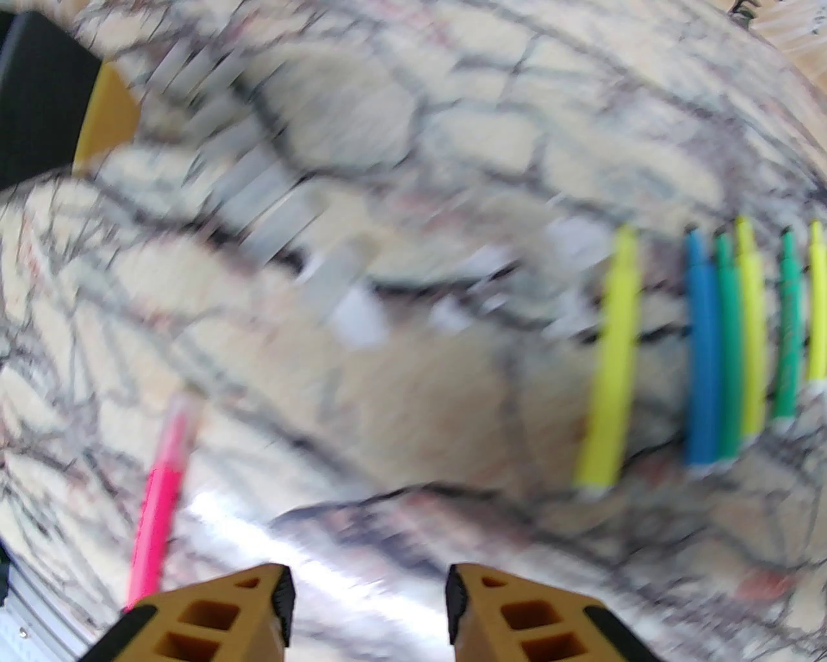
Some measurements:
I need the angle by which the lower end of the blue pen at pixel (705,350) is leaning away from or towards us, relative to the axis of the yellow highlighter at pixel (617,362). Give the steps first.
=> Ends: lower (699,474); upper (693,226)
Axis, upper to lower (right, down, forward): x=-0.08, y=0.98, z=-0.19
Other ends: lower (594,497); upper (622,225)
Other axis, upper to lower: x=-0.20, y=0.95, z=-0.22
Result: away by 6 deg
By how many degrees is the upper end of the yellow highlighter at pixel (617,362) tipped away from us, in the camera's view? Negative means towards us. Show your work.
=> Ends: upper (622,225); lower (594,497)
Axis, lower to upper (right, down, forward): x=0.20, y=-0.95, z=0.22
Result: 14
